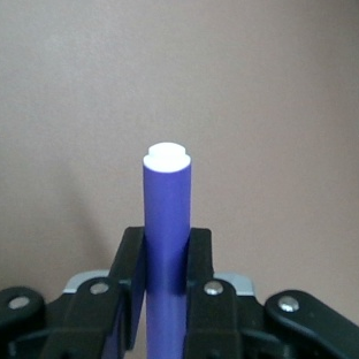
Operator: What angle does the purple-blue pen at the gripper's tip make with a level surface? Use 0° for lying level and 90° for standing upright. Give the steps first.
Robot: Ends: lower <164, 358>; upper <169, 143>
Axis, upper to lower (right, down, forward): x=-0.03, y=0.90, z=0.43
Up: x=0.23, y=0.06, z=-0.97
Result: 21 degrees.
